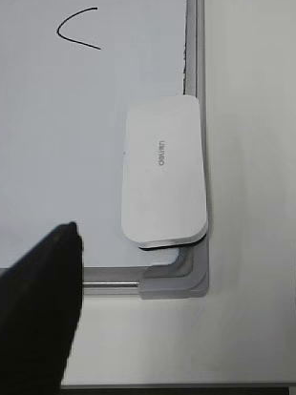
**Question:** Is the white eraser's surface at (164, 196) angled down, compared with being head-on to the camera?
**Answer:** No

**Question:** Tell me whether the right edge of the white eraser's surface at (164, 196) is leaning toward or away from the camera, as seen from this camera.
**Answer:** Toward

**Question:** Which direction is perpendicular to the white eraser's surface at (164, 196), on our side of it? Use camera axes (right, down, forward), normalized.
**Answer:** (-0.18, -0.51, -0.84)

